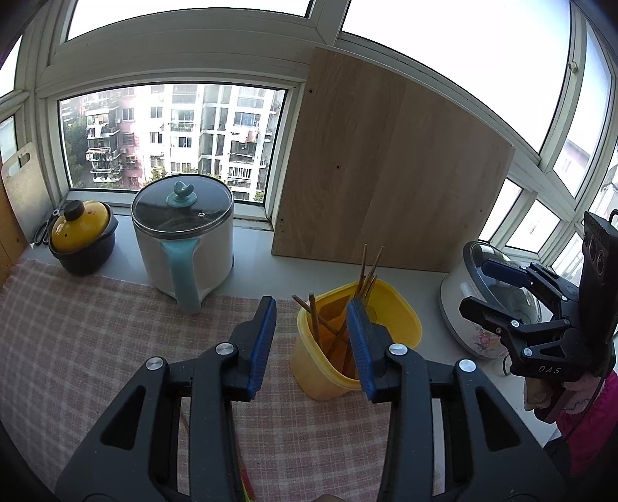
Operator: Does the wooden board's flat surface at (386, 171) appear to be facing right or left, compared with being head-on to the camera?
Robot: right
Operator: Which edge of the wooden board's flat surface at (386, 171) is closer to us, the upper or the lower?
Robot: upper
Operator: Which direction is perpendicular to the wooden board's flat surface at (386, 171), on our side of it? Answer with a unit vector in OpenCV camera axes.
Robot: (0.12, 0.57, -0.81)
